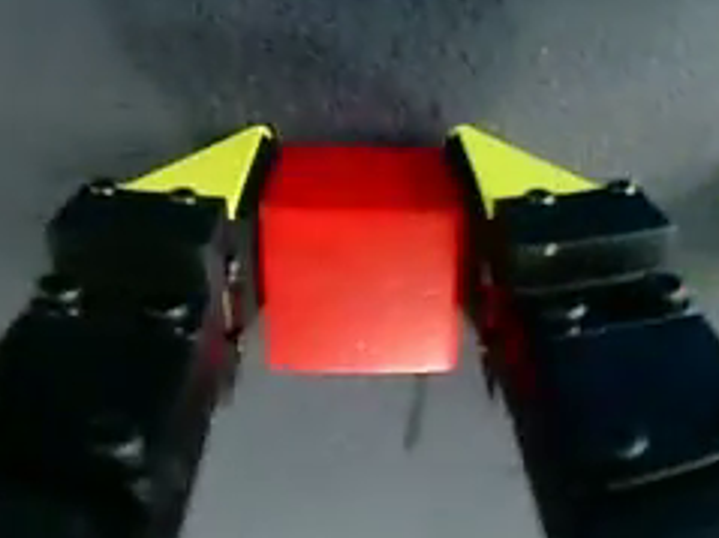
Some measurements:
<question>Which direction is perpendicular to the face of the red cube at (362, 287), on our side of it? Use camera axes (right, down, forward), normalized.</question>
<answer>[0.02, 0.44, -0.90]</answer>
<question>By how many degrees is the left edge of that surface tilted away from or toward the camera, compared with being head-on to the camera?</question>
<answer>1 degree toward</answer>
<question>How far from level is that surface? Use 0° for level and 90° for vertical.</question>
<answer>3 degrees</answer>
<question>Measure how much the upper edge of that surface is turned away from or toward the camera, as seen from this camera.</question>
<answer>28 degrees toward</answer>
